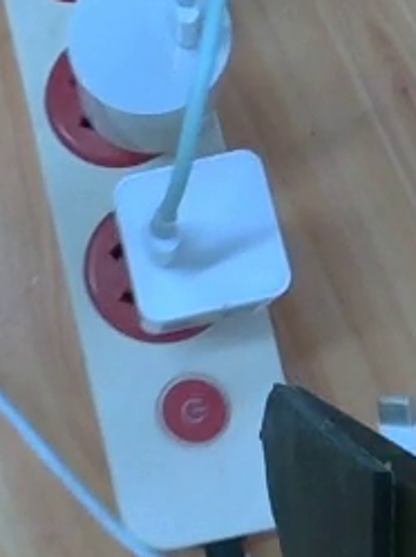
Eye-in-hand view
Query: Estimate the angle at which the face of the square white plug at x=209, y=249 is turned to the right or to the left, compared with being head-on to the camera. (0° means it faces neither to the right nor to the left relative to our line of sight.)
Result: To the right by 6°.
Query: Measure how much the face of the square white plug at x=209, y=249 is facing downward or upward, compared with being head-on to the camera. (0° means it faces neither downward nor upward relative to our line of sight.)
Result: Upward by 9°.
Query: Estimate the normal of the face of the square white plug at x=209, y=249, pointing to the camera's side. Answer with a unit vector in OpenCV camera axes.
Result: (0.11, -0.13, -0.99)
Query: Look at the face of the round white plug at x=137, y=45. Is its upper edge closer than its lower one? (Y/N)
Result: N
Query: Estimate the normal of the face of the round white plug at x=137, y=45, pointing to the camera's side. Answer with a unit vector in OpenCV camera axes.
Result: (0.06, -0.14, -0.99)
